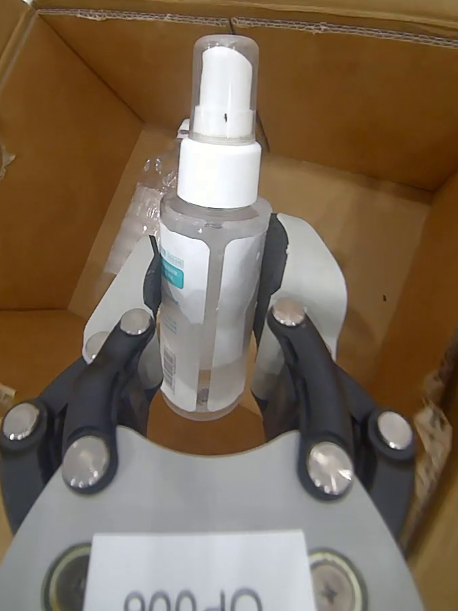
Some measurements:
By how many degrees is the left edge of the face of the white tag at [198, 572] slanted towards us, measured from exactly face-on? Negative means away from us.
-3
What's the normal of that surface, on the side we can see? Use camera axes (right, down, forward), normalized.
[0.00, -0.68, -0.73]
